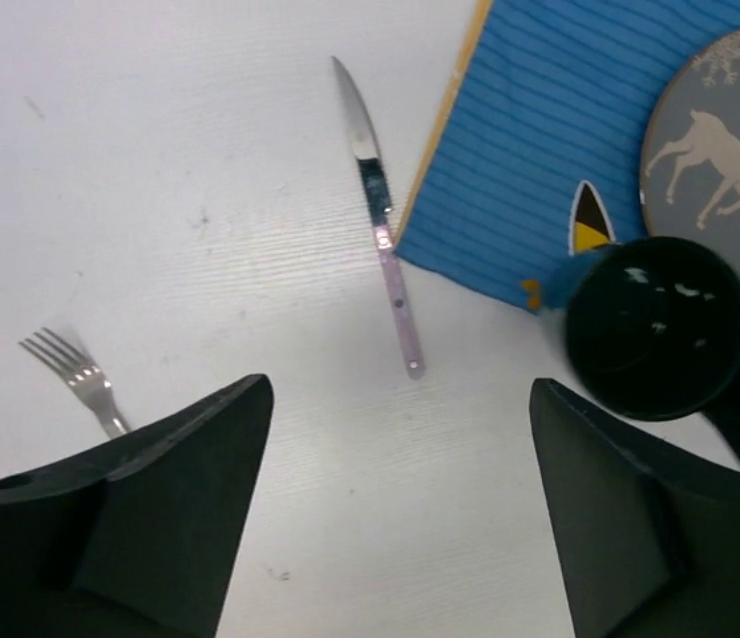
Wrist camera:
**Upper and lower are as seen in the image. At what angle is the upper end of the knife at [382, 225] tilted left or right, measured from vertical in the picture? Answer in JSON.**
{"direction": "left", "degrees": 13}

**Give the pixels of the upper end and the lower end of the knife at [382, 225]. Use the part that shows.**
[343, 55] and [417, 378]

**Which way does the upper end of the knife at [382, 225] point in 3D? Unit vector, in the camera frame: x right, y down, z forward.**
(-0.23, -0.97, -0.07)

